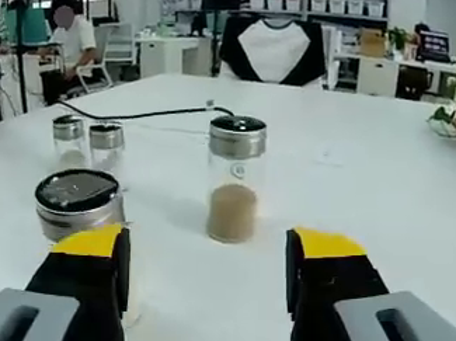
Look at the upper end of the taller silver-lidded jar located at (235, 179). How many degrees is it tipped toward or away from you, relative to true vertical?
away from me by 1 deg
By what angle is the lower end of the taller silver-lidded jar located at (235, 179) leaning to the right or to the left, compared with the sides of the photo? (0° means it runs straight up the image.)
to the left by 3 deg
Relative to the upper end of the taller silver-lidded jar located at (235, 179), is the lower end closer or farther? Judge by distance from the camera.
farther
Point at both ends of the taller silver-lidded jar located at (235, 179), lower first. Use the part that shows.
(231, 242) and (238, 116)
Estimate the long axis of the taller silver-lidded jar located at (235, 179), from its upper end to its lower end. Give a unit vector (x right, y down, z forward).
x=-0.04, y=0.89, z=0.46
